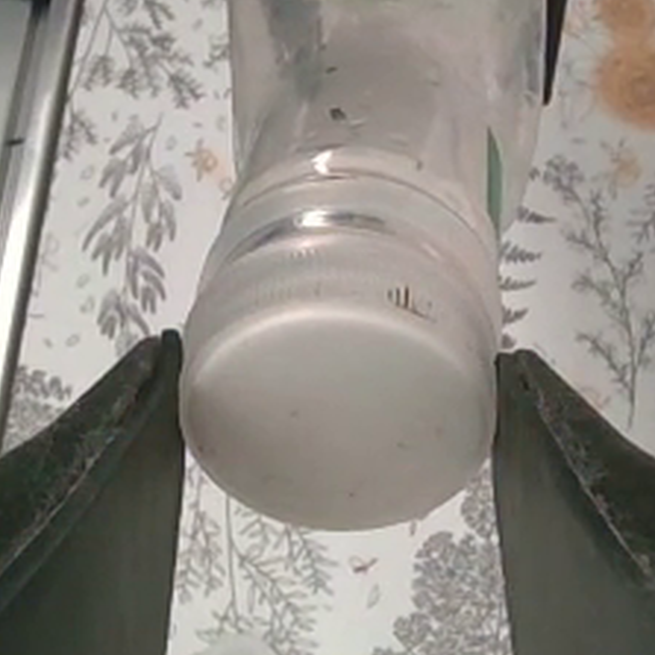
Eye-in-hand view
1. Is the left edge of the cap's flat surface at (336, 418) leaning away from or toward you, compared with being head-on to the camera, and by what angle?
Away by 1 degree.
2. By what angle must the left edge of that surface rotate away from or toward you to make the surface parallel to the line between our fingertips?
0 degrees.
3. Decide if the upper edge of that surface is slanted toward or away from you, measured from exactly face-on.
Toward.
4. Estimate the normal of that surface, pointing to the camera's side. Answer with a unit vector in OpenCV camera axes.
x=-0.02, y=0.60, z=-0.80
